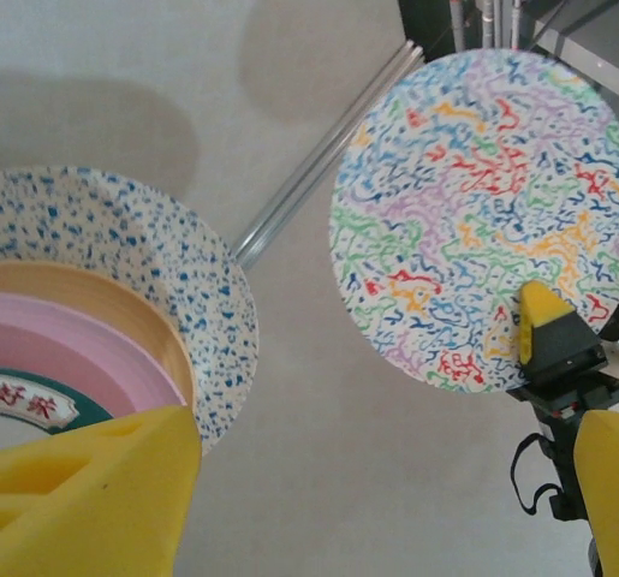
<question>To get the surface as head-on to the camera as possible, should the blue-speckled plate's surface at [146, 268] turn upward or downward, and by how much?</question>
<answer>turn it up by 8 degrees</answer>
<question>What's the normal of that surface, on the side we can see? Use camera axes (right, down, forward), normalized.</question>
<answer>[0.20, 0.18, -0.96]</answer>
